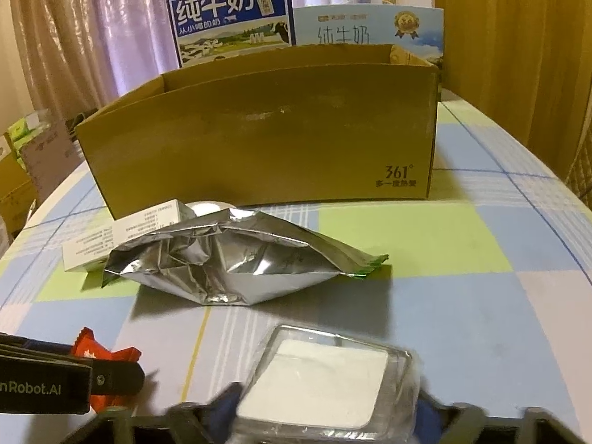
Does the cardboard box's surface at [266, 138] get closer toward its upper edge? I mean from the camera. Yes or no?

Yes

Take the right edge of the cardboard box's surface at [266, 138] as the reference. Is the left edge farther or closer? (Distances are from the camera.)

Farther

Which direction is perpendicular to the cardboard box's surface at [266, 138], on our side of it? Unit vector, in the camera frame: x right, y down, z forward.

x=-0.08, y=0.59, z=-0.80

